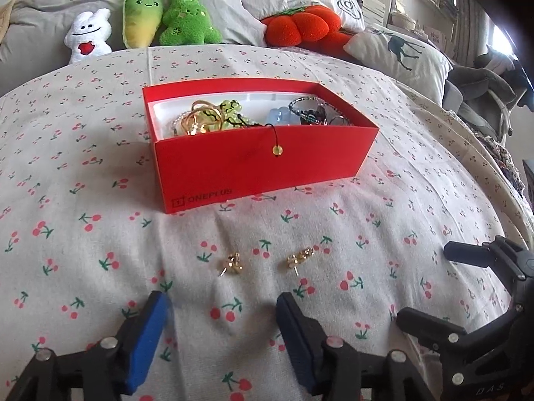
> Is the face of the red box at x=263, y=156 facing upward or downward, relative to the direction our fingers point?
Downward
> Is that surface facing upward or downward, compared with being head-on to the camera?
Downward
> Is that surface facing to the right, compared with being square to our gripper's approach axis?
Yes
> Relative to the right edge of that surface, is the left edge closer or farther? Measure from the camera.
Closer
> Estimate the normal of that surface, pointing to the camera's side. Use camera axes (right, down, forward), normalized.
(0.44, 0.69, -0.58)
